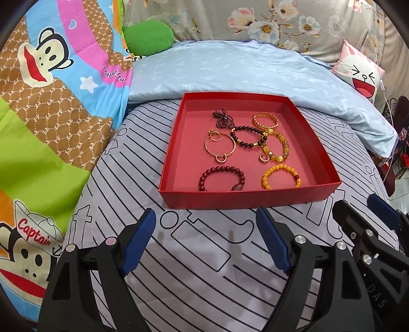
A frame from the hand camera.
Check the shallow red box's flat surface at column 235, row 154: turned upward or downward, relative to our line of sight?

upward

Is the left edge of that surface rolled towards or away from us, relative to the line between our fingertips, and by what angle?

4° away from us

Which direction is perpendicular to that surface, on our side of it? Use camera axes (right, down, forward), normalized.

x=-0.05, y=-0.62, z=-0.78

